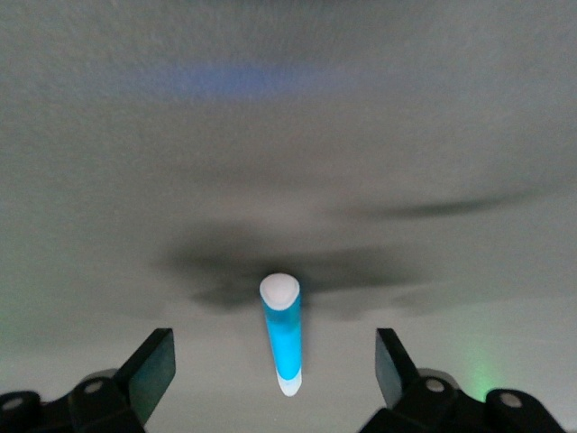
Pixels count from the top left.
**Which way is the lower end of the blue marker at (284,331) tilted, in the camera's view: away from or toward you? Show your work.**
Ends: lower (291,395); upper (278,273)
Axis, upper to lower (right, down, forward): (0.04, 0.69, 0.72)
Result: away

